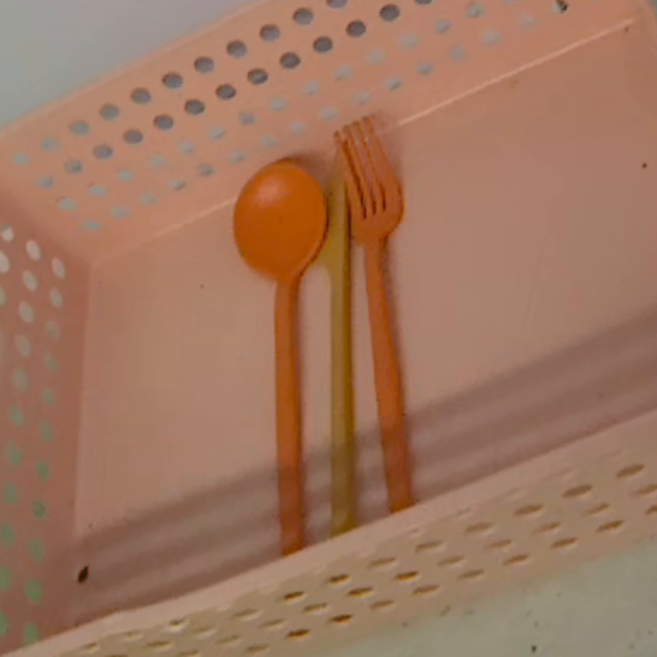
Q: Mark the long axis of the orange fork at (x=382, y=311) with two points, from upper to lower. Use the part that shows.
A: (x=365, y=119) and (x=399, y=511)
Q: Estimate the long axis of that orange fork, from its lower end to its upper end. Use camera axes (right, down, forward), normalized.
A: x=-0.05, y=-0.85, z=0.52
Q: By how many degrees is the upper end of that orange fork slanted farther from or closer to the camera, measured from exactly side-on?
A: 33° farther
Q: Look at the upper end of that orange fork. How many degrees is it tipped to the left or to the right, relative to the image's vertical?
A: 5° left
